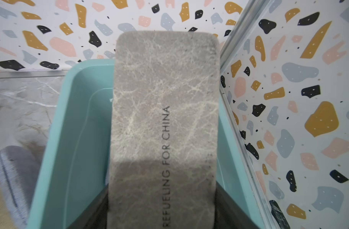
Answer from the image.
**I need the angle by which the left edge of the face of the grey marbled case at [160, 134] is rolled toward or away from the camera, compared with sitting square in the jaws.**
toward by 3 deg

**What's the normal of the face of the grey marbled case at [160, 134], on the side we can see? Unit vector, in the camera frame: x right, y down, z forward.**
x=0.14, y=-0.09, z=-0.99

